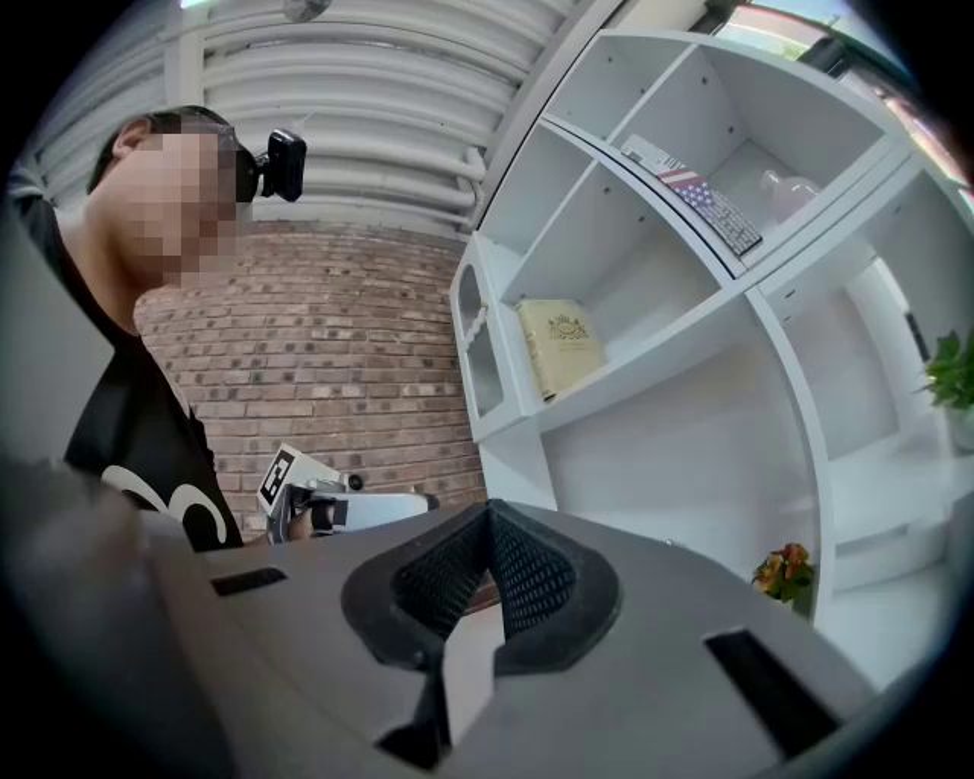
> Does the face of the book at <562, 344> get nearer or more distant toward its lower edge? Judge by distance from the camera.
nearer
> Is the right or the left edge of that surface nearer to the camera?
left
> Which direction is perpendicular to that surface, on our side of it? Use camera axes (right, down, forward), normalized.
x=0.12, y=-0.36, z=-0.93
